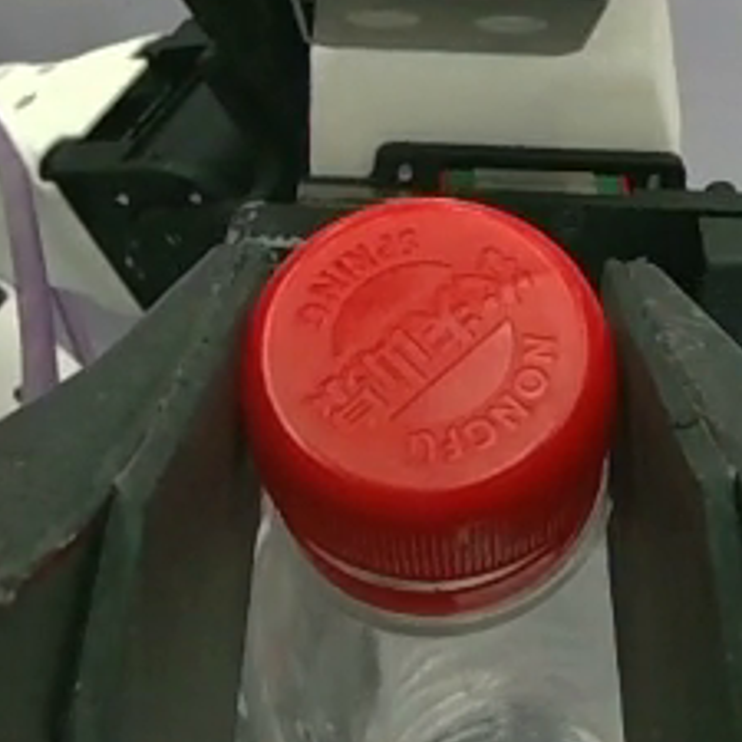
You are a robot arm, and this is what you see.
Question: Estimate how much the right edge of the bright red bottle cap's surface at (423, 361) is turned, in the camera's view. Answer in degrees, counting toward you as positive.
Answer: 3

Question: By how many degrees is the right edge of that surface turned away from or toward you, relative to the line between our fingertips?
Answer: 1 degree toward

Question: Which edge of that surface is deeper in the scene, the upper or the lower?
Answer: upper

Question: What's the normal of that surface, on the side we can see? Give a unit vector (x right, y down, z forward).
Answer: [-0.07, -0.50, -0.86]

